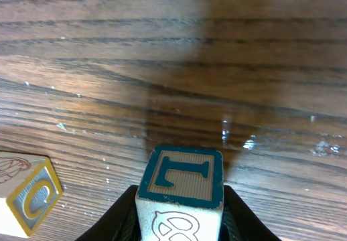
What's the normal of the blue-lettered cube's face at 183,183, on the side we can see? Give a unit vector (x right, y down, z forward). (-0.01, -0.84, -0.54)
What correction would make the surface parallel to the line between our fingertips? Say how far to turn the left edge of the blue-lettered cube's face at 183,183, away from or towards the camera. turn it 1° towards the camera
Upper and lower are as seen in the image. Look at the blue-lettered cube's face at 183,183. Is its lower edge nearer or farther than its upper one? nearer
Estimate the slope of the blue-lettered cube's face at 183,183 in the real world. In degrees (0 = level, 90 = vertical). 88°
